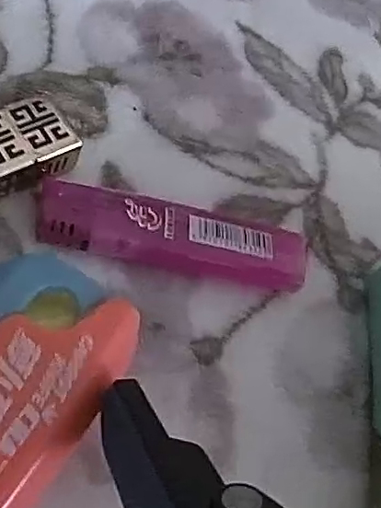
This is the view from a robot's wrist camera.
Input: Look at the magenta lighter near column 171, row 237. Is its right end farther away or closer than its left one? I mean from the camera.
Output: farther away
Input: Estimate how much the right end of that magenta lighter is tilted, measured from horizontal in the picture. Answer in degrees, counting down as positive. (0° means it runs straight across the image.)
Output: 13
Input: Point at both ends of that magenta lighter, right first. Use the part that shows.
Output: column 306, row 271 and column 35, row 206
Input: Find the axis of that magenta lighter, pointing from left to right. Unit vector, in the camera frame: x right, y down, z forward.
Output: (0.94, 0.22, 0.27)
